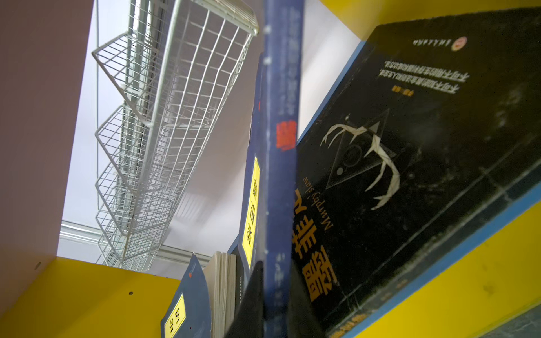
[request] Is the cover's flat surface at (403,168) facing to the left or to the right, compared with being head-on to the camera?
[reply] left
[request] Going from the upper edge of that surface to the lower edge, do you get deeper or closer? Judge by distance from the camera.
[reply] closer
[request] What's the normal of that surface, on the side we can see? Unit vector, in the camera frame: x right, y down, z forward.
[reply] [-0.85, -0.37, -0.37]
